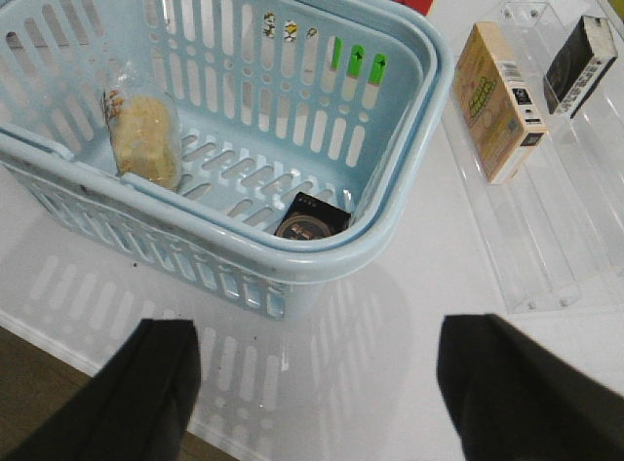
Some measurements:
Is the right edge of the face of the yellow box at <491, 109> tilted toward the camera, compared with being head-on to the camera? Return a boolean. true
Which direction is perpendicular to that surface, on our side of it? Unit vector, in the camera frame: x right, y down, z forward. [-0.98, 0.06, -0.17]
